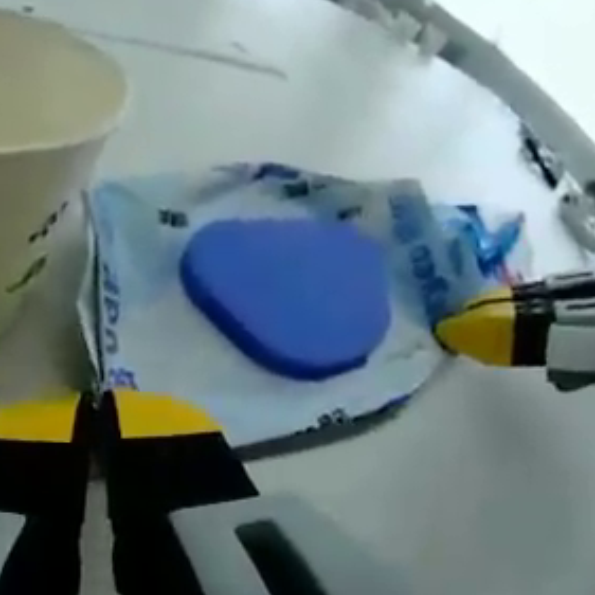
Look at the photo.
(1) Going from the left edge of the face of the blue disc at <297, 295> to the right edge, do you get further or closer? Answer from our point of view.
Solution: Further.
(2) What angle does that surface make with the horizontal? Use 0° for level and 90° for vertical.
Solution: 2°.
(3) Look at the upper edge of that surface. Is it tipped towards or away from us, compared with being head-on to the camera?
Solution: Away from us.
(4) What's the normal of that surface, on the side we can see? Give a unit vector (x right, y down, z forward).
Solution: x=0.54, y=-0.54, z=-0.64
